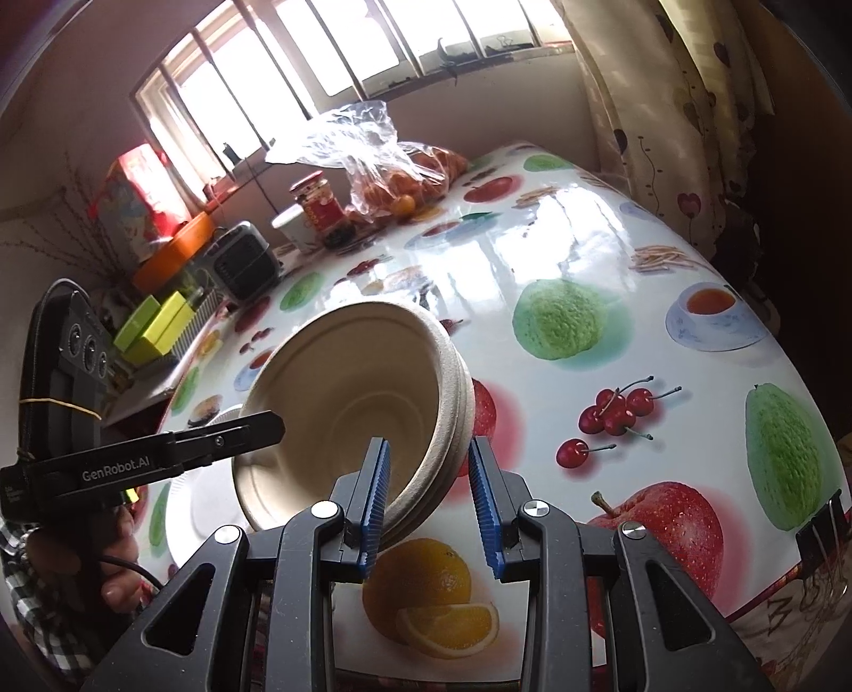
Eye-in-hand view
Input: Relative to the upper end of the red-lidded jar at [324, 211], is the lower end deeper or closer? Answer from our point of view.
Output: Deeper
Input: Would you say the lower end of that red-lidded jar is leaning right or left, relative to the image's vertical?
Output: Right
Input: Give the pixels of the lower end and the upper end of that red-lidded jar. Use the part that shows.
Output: [343, 245] and [305, 177]
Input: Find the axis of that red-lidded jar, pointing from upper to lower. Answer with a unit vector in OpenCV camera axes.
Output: (0.34, 0.69, 0.64)
